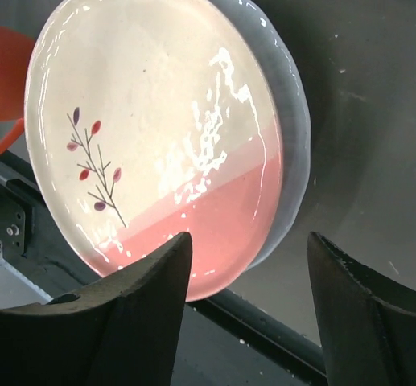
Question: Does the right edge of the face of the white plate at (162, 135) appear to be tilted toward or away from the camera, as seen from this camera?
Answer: toward

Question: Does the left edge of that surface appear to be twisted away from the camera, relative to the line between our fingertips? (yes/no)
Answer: yes

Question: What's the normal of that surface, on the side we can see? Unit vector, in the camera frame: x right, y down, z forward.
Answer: x=-0.56, y=0.23, z=-0.80

